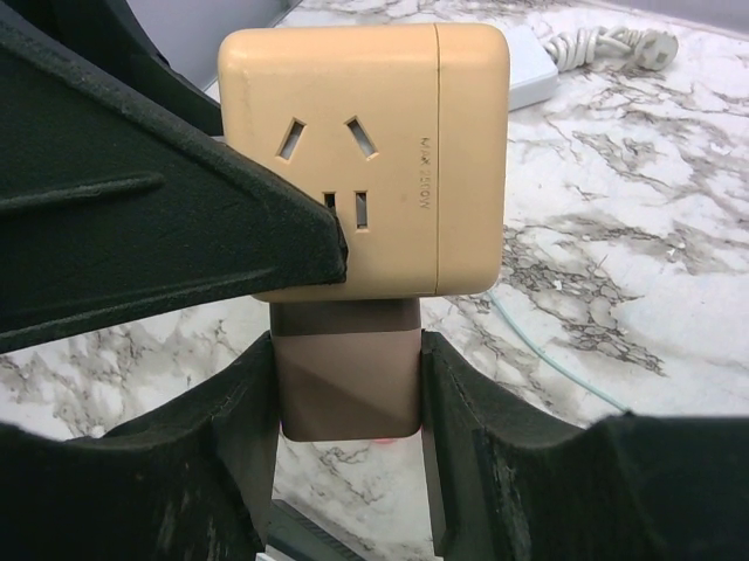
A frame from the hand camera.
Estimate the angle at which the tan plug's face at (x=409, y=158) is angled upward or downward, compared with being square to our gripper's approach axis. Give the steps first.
Normal (right, down, forward): (-0.01, 0.27, -0.96)
Fingers: (0.00, -0.76, 0.65)
Result: 34° upward.
